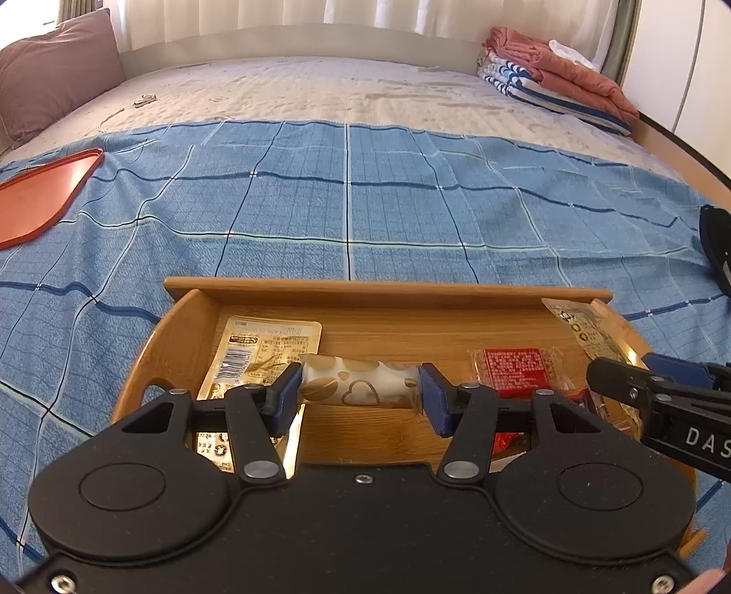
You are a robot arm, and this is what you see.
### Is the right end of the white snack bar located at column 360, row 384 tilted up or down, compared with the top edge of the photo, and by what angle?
down by 7°

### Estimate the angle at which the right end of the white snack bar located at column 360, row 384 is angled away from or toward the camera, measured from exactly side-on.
away from the camera by 2°

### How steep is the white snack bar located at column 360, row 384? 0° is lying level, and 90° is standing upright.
0°

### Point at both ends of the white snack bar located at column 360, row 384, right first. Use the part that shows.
column 424, row 390 and column 297, row 375

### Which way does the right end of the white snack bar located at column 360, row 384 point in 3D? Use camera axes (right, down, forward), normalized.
[0.99, 0.13, 0.01]

